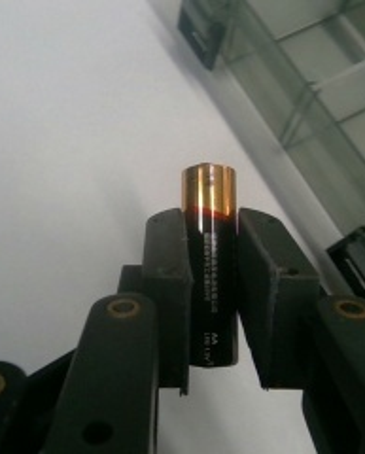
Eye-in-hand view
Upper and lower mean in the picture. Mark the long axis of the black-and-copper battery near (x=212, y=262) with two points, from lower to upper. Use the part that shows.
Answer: (x=214, y=366) and (x=210, y=163)
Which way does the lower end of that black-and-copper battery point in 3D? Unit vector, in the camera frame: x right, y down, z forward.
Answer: (0.01, 0.98, -0.18)
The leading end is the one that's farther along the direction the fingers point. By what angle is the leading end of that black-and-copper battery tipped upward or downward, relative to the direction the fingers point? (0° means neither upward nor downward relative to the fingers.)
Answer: 62 degrees upward
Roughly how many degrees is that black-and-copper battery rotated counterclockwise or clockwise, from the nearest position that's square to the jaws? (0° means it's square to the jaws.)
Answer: 0 degrees
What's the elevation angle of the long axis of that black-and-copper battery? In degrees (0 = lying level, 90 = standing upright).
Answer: 6 degrees
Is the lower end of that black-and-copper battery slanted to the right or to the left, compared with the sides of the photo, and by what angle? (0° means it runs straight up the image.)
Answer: 1 degree to the right
